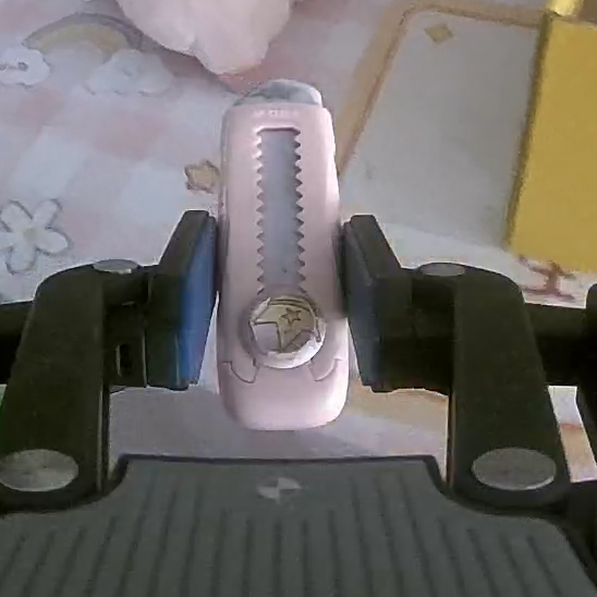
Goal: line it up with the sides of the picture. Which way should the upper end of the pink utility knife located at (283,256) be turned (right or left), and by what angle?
turn it 1° right
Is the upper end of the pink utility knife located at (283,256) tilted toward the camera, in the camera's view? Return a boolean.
false
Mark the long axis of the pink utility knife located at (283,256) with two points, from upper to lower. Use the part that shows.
(280,81) and (287,431)
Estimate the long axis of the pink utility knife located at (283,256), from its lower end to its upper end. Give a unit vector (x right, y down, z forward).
(-0.03, -0.91, 0.42)
